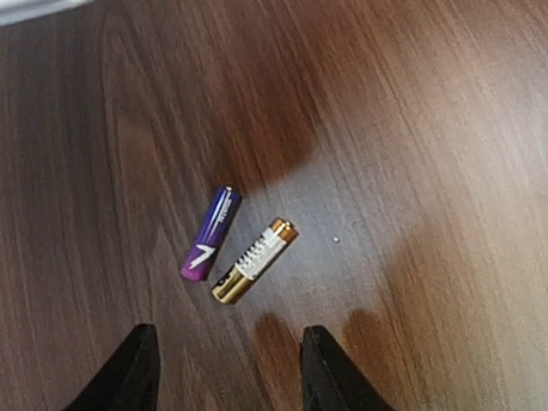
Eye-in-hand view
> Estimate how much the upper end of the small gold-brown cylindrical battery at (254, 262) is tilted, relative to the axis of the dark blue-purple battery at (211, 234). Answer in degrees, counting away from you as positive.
-7
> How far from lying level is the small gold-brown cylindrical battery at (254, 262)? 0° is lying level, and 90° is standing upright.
1 deg
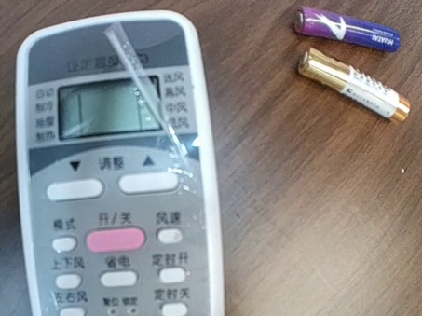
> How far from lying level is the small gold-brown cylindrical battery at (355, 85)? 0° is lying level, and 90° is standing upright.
1 deg
